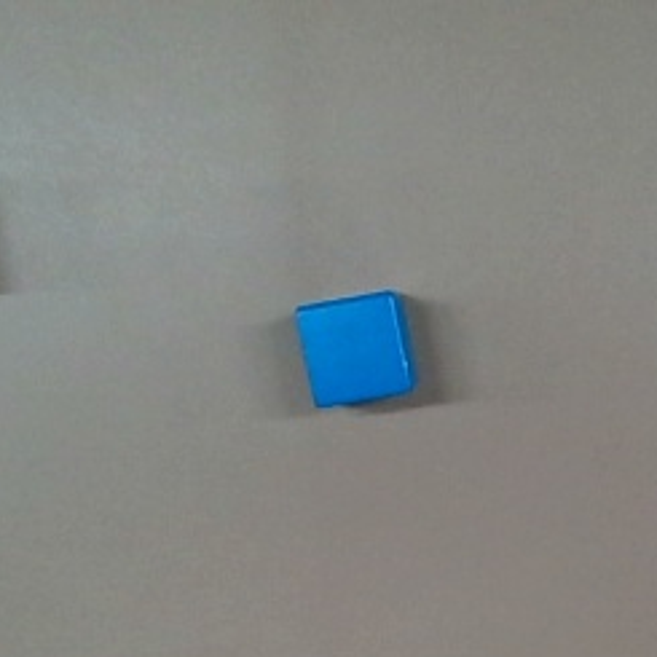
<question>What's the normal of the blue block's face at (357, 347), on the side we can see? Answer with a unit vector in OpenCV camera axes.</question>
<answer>[-0.17, 0.05, -0.98]</answer>
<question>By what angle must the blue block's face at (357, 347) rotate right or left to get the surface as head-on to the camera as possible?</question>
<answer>turn it 8 degrees right</answer>
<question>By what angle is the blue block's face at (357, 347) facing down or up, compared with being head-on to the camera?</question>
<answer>4 degrees down</answer>
